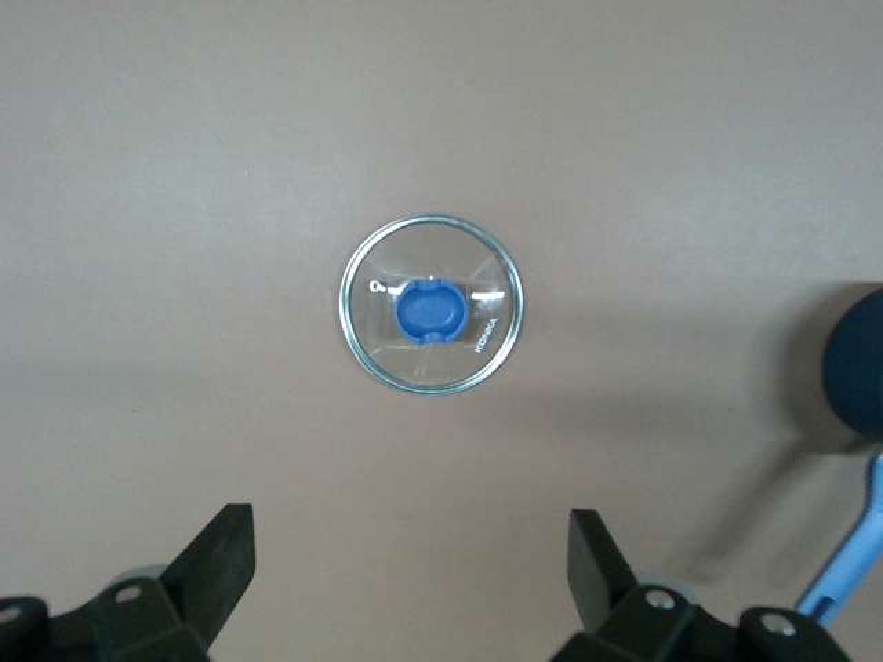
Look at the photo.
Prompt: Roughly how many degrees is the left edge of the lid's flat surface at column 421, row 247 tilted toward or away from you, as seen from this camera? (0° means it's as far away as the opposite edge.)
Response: 2 degrees away

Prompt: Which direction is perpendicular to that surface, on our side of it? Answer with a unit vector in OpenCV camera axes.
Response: [0.00, 0.15, -0.99]

